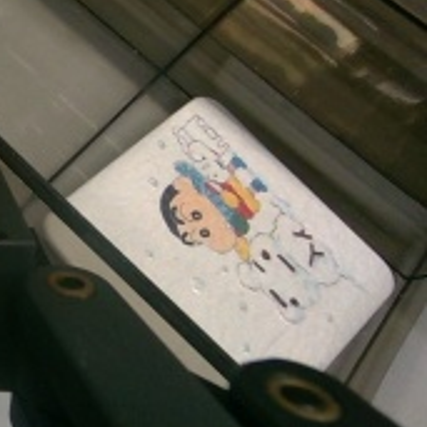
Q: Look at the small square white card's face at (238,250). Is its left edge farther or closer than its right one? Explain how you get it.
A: Normal (right, down, forward): (0.53, -0.29, -0.80)
Result: closer
